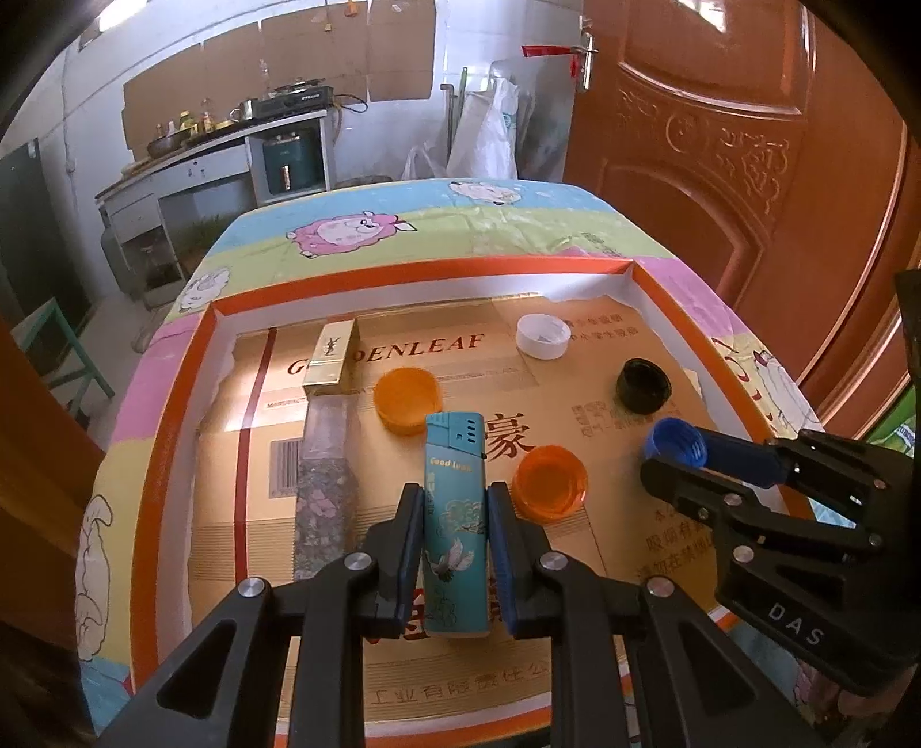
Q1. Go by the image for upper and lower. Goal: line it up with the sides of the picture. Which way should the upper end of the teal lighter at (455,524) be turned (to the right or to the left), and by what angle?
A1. 0 degrees.

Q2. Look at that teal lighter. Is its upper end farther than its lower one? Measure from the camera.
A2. Yes.

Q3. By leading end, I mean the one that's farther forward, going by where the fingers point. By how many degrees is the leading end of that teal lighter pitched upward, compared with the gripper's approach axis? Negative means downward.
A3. 41

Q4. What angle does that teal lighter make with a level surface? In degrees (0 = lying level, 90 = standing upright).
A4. 6 degrees.

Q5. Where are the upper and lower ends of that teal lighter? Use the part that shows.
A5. (456,412) and (455,636)

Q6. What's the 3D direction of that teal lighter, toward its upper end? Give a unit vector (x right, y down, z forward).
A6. [-0.01, -0.79, 0.61]

